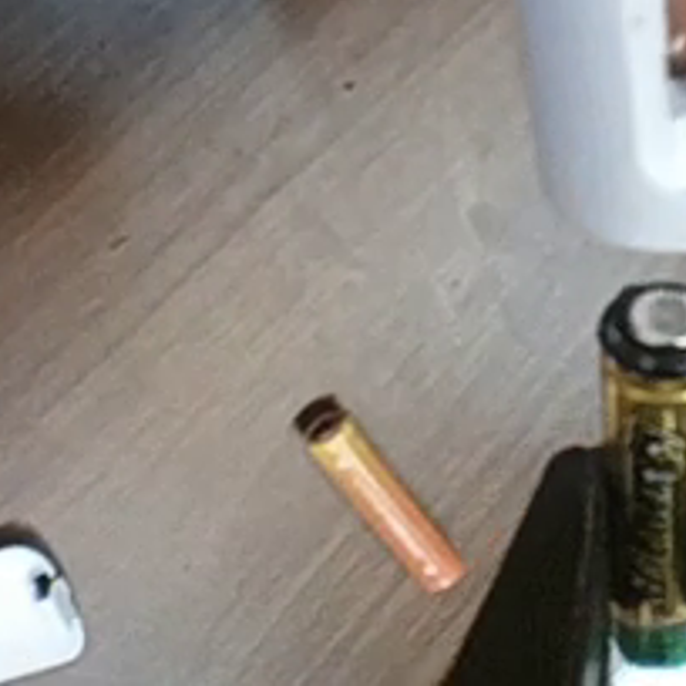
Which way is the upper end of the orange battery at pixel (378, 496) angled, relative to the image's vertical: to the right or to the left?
left
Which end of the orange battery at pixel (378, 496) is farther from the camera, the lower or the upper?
lower
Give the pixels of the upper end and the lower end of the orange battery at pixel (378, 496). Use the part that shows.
(307, 405) and (453, 586)
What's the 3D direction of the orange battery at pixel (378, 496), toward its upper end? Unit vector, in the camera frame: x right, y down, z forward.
x=-0.52, y=-0.76, z=-0.39
